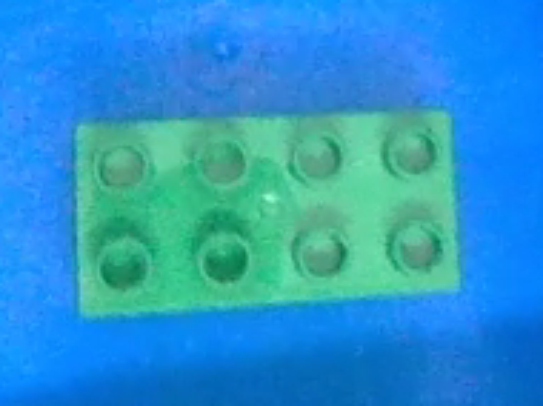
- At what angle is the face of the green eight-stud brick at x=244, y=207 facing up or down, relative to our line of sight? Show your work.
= Normal (right, down, forward): [0.06, 0.03, -1.00]
Result: 2° down.
